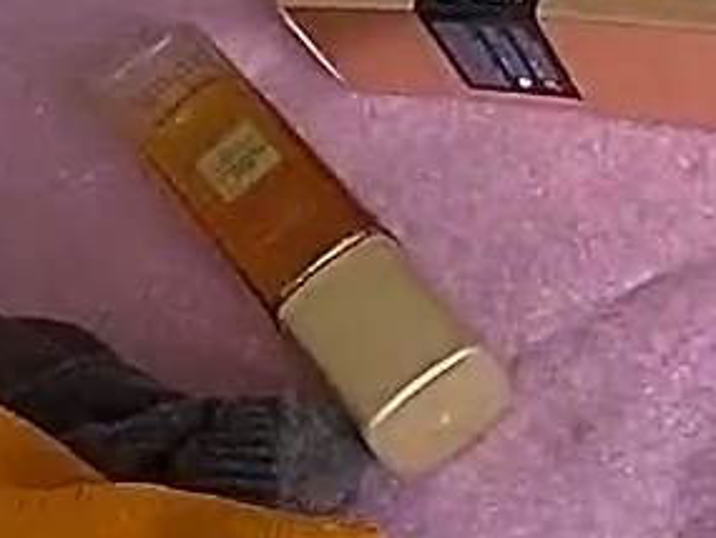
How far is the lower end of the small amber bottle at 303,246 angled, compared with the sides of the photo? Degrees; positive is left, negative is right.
-40
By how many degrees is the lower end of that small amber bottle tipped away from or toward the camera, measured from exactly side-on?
39 degrees toward the camera
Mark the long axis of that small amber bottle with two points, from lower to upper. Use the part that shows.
465,449 and 134,50
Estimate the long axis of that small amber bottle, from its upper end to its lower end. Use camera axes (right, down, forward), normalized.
x=0.51, y=0.62, z=-0.59
